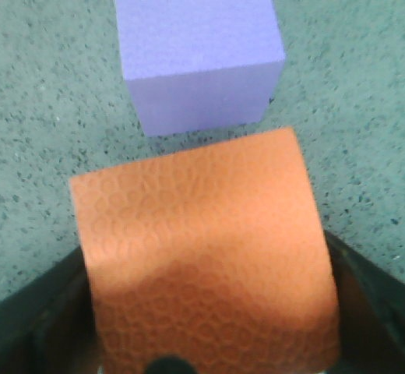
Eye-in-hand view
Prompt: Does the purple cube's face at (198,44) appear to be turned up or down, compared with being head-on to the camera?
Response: up

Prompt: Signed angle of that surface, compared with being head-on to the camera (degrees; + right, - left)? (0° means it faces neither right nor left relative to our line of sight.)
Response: -1

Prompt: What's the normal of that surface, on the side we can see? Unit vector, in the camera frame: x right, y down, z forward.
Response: x=0.00, y=-0.25, z=-0.97

